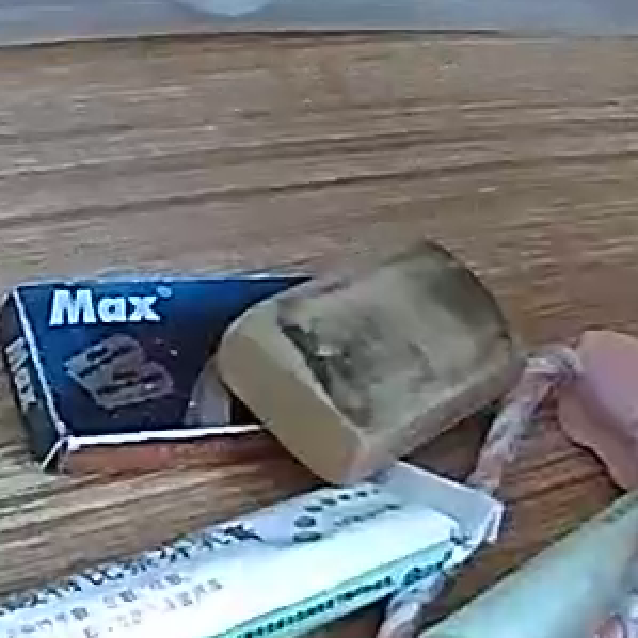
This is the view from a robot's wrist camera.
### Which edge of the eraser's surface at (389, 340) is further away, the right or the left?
The right edge.

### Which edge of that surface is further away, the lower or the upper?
The upper edge.

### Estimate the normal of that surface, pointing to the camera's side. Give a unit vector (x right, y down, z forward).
x=0.32, y=-0.70, z=-0.64

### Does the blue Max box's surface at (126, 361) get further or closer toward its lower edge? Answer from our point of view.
Closer.

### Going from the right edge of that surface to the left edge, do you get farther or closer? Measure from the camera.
Closer.

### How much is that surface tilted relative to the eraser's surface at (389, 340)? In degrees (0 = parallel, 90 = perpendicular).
4 degrees.

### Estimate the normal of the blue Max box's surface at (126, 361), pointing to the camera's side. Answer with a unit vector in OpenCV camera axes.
x=0.27, y=-0.68, z=-0.68

